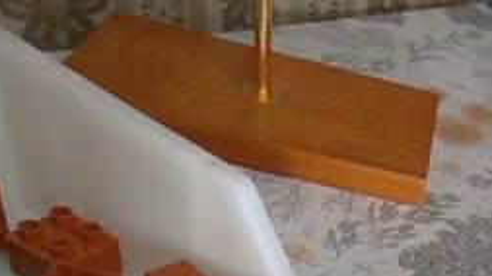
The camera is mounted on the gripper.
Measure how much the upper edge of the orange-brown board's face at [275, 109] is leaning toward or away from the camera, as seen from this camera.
Away by 63°

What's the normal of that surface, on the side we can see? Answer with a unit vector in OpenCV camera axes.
[0.06, -0.88, -0.48]

